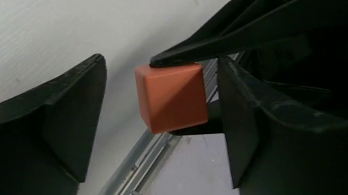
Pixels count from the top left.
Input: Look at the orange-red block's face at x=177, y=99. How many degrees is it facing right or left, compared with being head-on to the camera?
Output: Right by 16°
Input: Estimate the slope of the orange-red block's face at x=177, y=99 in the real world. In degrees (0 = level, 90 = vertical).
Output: 26°
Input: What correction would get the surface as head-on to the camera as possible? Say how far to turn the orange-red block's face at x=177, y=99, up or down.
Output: Turn it up by 19°
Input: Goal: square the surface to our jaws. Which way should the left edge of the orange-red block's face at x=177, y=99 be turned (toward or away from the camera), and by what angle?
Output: Turn it away from the camera by 15°
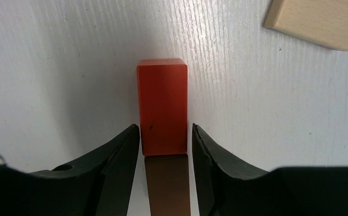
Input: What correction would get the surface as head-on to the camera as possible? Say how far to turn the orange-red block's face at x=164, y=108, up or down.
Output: Turn it up by 17°
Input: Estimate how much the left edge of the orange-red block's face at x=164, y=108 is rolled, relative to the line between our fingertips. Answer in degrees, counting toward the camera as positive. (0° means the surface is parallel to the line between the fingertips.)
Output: 3
